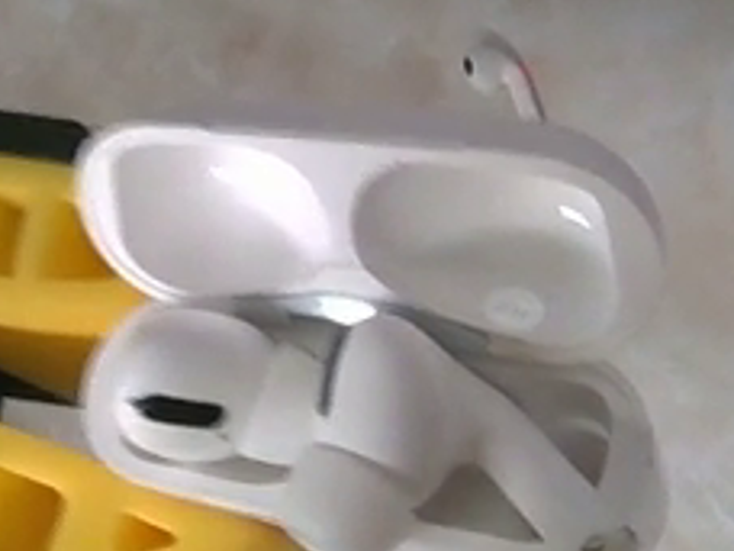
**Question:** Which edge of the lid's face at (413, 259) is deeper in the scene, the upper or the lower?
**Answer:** Lower

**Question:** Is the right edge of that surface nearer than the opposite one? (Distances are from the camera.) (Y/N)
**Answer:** Y

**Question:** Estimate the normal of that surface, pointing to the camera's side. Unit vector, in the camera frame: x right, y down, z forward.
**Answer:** [-0.39, 0.51, -0.77]

